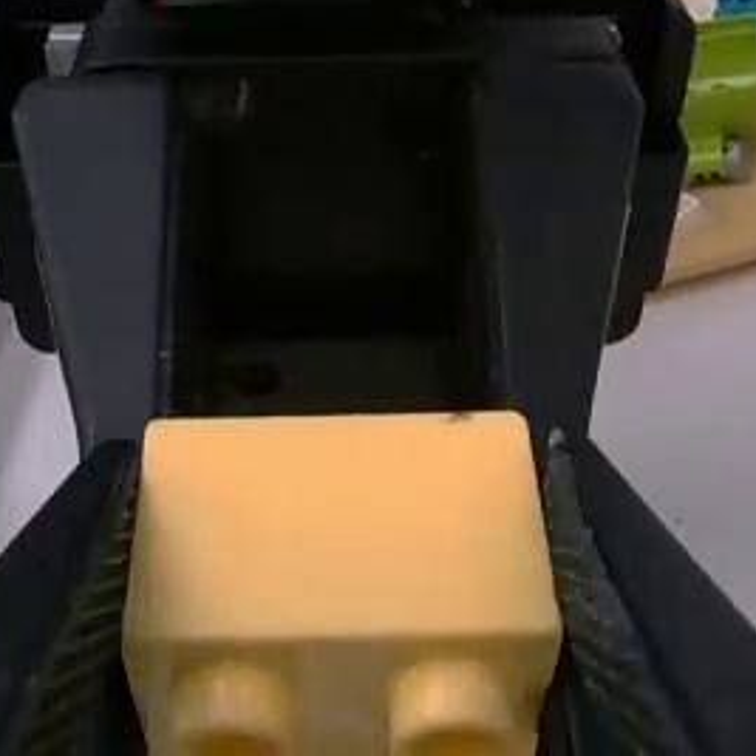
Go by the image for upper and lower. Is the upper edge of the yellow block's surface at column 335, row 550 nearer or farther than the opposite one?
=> farther
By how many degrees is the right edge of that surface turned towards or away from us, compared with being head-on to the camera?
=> 1 deg towards us
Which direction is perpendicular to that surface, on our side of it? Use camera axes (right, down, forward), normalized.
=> (0.00, -0.57, -0.82)
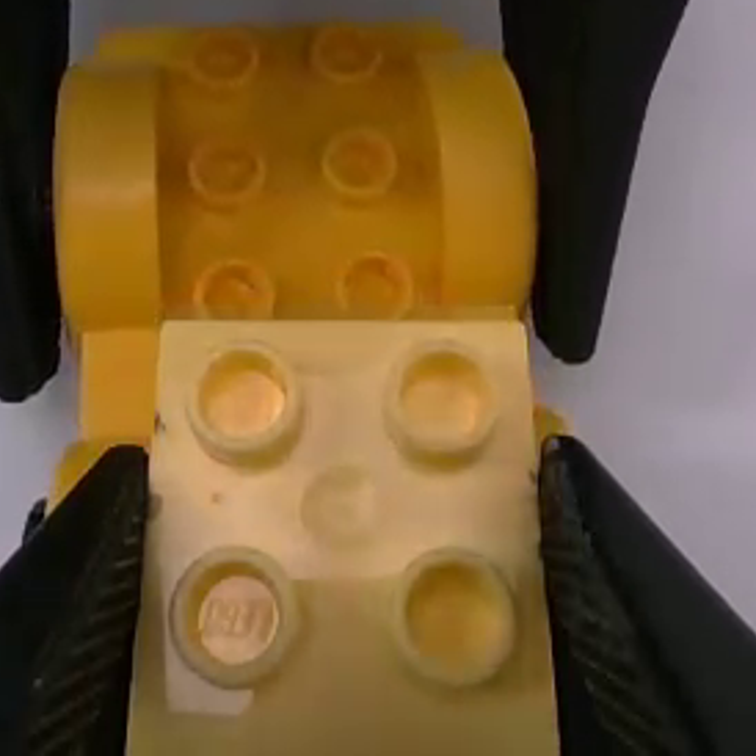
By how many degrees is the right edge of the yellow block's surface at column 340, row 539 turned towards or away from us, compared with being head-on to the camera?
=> 1 deg away from us
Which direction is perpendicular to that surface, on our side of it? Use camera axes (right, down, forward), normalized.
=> (0.04, -0.25, -0.97)
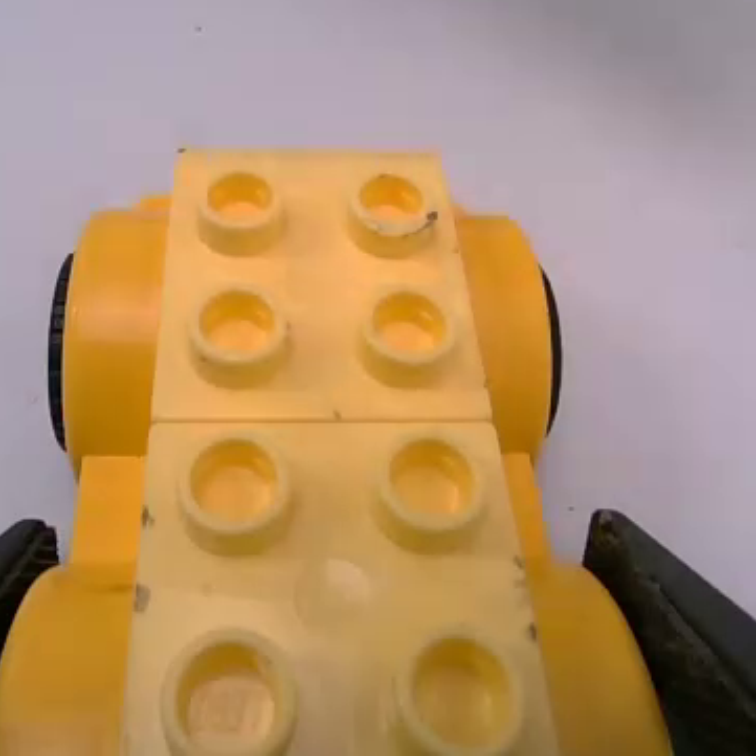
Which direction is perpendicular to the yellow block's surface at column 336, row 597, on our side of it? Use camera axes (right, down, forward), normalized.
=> (0.11, -0.52, -0.84)
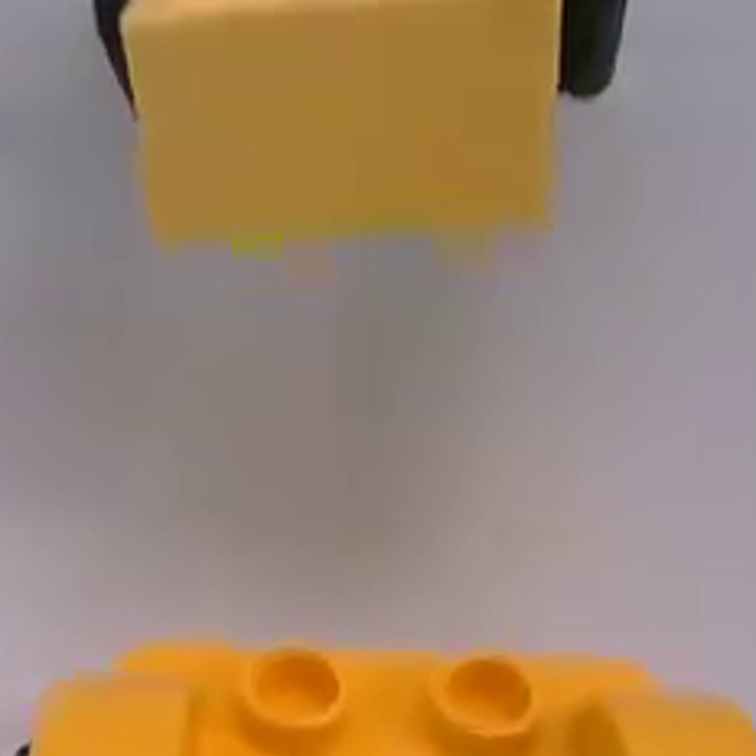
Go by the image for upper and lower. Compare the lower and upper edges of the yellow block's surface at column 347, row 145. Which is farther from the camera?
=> the lower edge
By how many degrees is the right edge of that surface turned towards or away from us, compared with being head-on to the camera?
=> 4 deg towards us
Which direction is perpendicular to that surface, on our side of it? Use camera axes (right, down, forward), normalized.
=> (-0.04, 0.55, -0.83)
